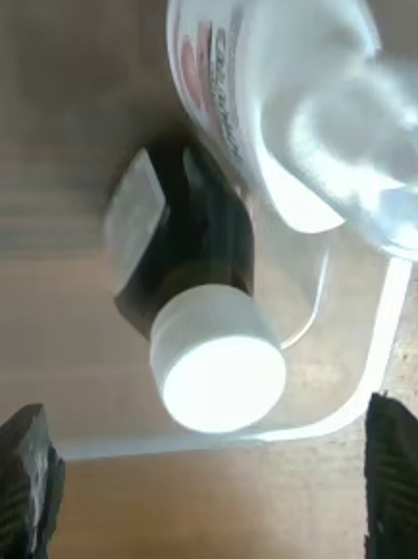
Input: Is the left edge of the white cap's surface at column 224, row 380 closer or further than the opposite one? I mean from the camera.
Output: Closer.
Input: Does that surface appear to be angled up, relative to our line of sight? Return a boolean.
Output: False
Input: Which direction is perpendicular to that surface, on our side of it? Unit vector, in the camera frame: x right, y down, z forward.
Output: (0.23, 0.43, -0.87)
